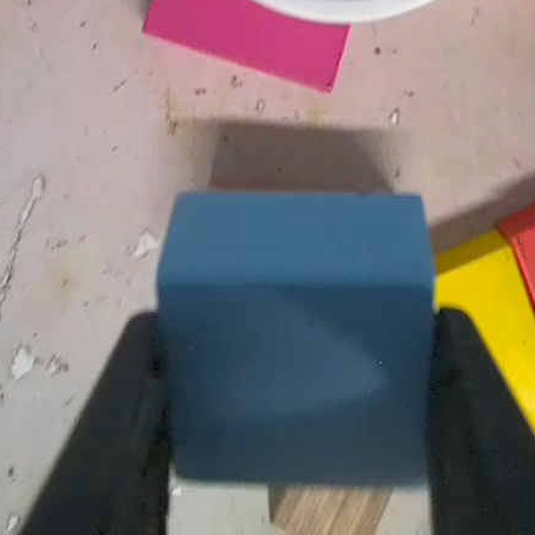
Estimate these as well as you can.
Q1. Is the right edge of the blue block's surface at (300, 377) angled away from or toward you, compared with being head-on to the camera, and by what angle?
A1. toward me by 2 deg

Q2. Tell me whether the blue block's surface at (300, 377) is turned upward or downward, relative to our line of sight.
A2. downward

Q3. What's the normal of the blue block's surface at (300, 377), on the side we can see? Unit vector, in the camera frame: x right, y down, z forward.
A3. [-0.06, 0.59, -0.81]

